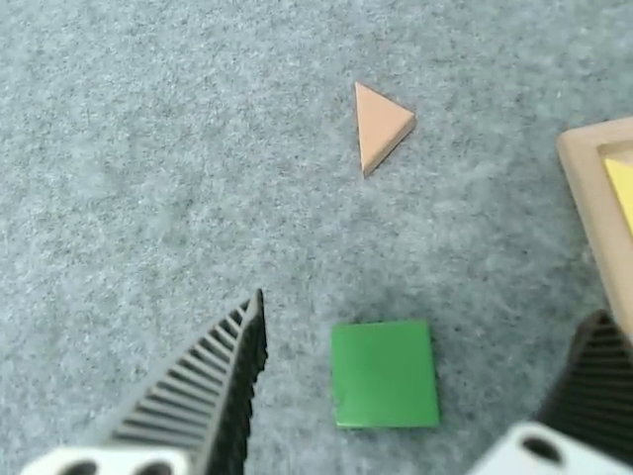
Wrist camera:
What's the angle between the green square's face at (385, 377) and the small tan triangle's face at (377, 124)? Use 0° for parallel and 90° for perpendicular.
4 degrees

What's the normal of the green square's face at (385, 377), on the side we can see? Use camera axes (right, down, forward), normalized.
(-0.26, -0.31, -0.91)

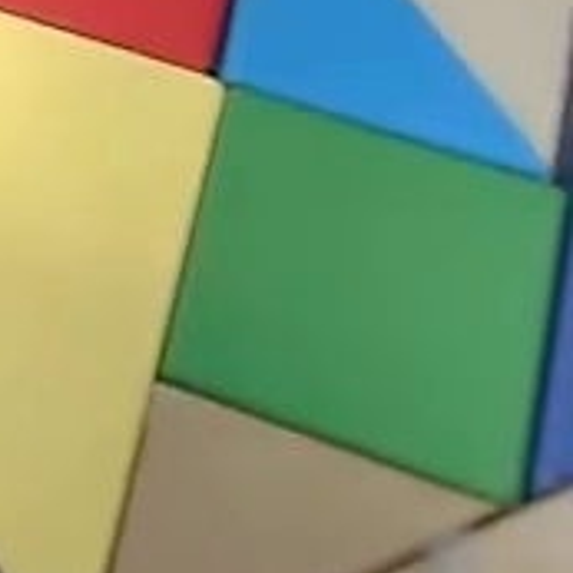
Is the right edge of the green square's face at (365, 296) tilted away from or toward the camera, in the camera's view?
away

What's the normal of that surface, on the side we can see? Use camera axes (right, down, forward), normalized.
(0.32, -0.21, -0.93)

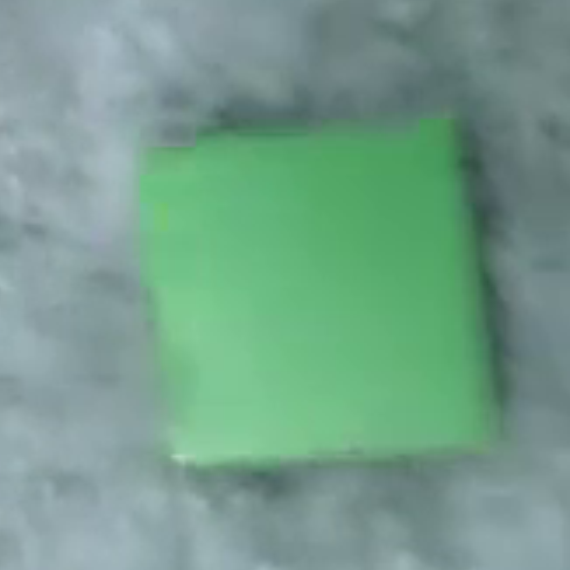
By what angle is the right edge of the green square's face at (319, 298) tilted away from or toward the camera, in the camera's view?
toward by 5 degrees

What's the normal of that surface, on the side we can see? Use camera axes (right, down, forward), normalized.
(-0.11, 0.14, -0.98)

